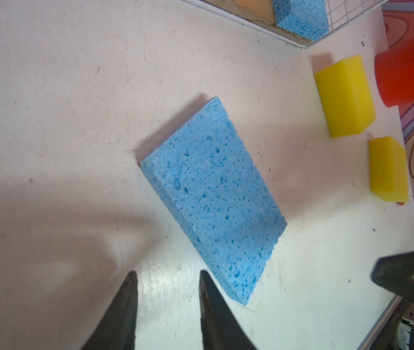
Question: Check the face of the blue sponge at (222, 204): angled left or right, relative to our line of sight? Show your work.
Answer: Normal (right, down, forward): x=0.64, y=-0.09, z=-0.76
Result: Right

